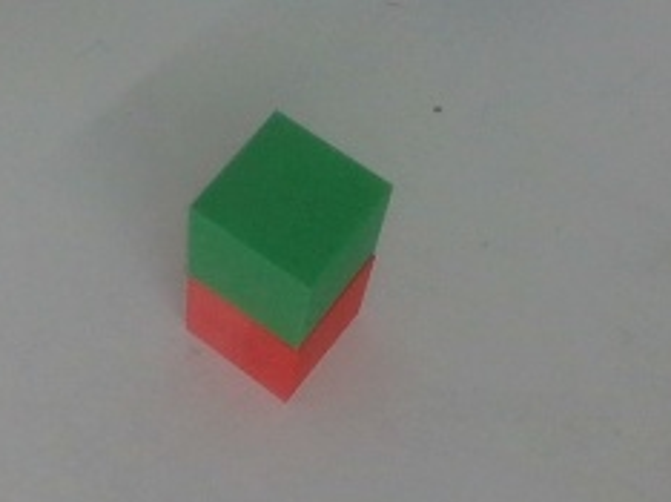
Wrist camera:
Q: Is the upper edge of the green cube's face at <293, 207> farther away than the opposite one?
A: yep
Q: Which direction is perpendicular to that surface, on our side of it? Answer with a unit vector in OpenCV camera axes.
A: (0.06, -0.38, -0.92)
